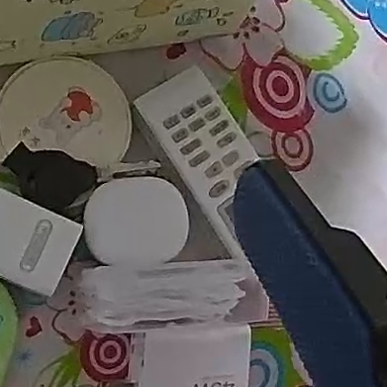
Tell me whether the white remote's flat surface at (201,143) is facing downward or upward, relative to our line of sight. up
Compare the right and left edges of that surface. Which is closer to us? left
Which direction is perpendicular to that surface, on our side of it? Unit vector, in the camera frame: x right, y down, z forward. (0.35, -0.20, -0.92)
